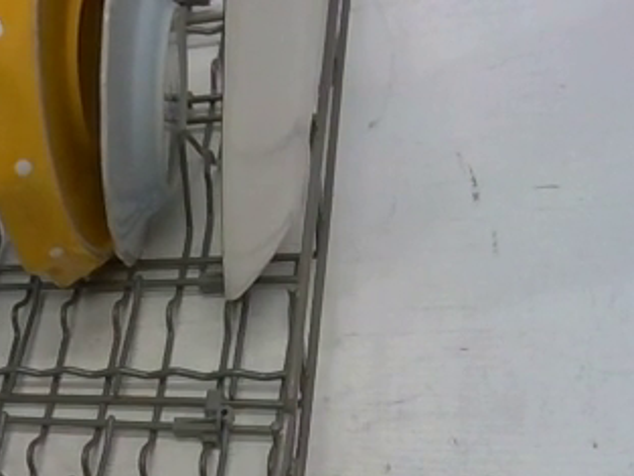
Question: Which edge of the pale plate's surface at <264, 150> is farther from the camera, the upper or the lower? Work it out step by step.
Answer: Normal (right, down, forward): (0.63, 0.51, -0.58)
Result: Lower

